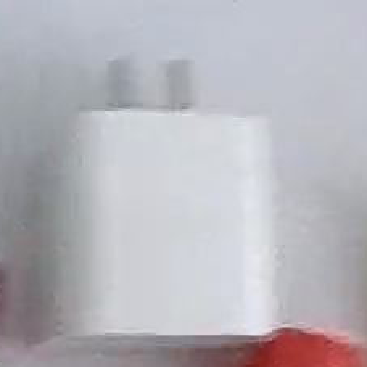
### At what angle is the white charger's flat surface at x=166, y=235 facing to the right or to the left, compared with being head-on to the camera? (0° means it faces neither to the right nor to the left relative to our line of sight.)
15 deg right

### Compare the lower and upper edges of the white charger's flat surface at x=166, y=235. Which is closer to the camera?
Lower

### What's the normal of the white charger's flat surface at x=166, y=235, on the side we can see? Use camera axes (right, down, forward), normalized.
[0.26, -0.30, -0.92]

